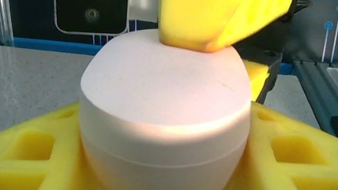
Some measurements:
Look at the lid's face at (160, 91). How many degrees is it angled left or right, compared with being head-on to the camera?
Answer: 5 degrees right.
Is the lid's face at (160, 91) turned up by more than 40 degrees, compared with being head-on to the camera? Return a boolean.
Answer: True
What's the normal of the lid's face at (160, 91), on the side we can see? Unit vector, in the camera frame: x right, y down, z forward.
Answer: x=0.07, y=-0.82, z=-0.57
